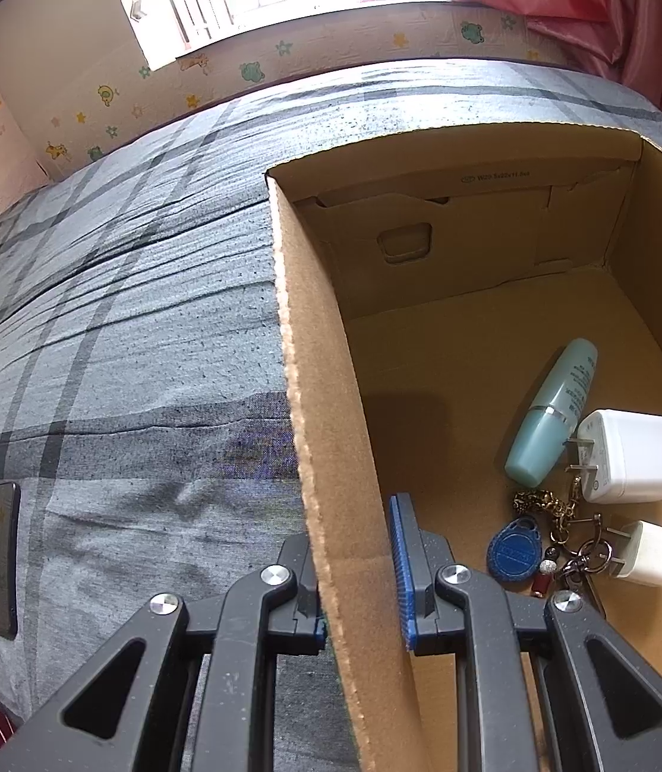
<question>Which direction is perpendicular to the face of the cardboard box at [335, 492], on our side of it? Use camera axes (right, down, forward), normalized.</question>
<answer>(0.87, -0.36, -0.34)</answer>
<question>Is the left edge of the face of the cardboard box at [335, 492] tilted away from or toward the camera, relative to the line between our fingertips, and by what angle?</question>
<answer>63 degrees toward</answer>
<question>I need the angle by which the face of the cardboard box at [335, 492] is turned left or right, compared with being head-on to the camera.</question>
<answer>64 degrees right</answer>
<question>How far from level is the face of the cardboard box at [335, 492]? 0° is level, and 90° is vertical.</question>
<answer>74 degrees</answer>
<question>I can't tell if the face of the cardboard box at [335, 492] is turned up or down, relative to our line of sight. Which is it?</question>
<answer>up</answer>
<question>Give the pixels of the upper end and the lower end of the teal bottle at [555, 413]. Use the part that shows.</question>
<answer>[586, 340] and [517, 483]</answer>
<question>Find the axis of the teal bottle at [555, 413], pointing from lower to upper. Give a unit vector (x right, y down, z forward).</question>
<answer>(0.62, -0.74, 0.26)</answer>
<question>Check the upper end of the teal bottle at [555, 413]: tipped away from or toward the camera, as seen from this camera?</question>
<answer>away</answer>
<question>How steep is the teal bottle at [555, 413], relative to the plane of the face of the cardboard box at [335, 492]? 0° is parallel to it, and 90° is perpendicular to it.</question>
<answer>46 degrees</answer>
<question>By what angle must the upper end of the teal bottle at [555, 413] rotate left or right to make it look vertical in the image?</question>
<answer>turn it 26 degrees left</answer>
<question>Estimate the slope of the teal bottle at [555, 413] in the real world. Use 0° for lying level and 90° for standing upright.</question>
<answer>1 degree</answer>
